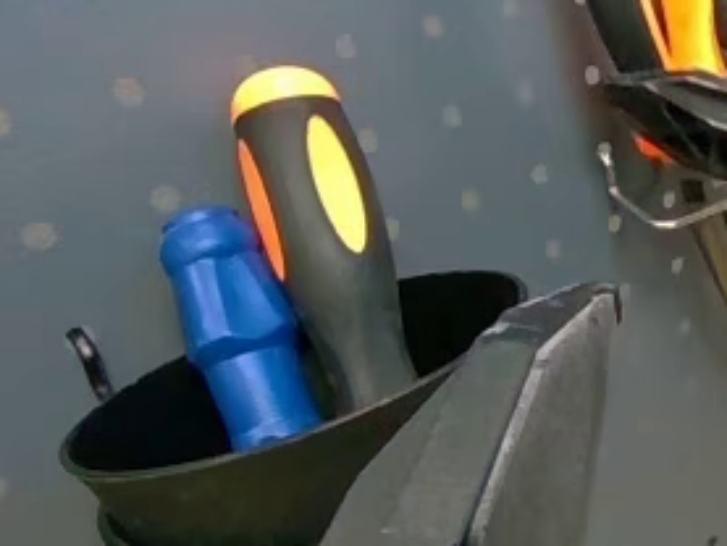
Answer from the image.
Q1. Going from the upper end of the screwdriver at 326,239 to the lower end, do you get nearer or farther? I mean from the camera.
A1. nearer

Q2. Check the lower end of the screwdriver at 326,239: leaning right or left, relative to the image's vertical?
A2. right

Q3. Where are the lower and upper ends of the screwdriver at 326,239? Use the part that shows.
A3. 380,403 and 271,68

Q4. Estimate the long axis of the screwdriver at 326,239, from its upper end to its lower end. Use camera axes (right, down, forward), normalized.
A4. (0.28, 0.95, -0.13)

